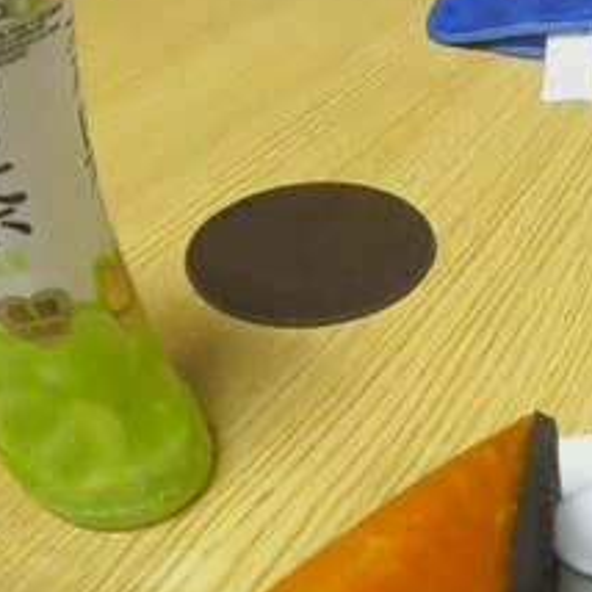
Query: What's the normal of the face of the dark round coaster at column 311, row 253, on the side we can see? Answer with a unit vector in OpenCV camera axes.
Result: (-0.17, -0.74, -0.65)
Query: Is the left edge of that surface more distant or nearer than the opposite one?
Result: more distant
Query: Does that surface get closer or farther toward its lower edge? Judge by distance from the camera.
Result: closer
